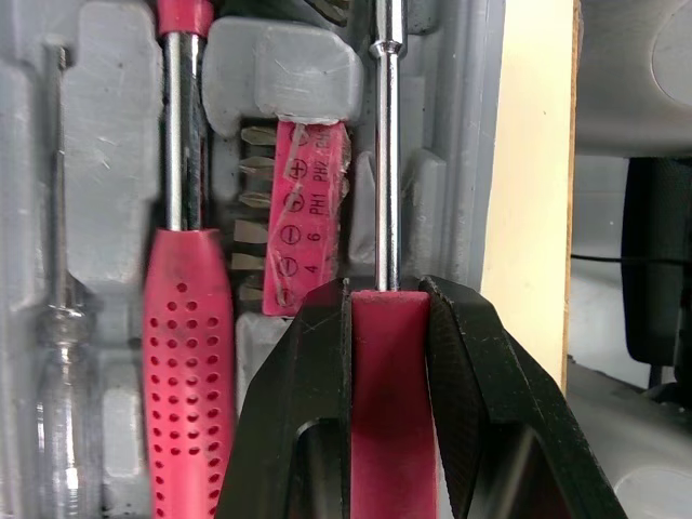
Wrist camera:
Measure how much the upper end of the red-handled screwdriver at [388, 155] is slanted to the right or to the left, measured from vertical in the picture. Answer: 0°
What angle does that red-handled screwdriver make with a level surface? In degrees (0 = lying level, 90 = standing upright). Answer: 4°
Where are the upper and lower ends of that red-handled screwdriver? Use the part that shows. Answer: [387, 0] and [388, 290]
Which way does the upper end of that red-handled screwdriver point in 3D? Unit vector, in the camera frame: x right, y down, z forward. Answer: [-0.01, -1.00, -0.03]
